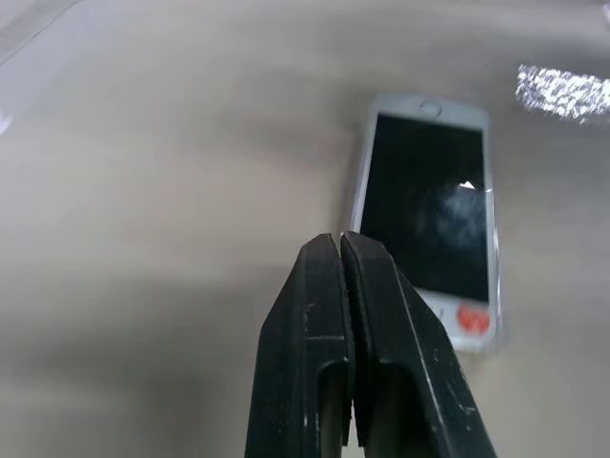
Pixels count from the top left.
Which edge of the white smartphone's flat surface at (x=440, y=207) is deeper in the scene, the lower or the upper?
upper
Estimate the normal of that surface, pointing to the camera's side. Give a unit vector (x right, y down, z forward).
(0.04, -0.51, -0.86)
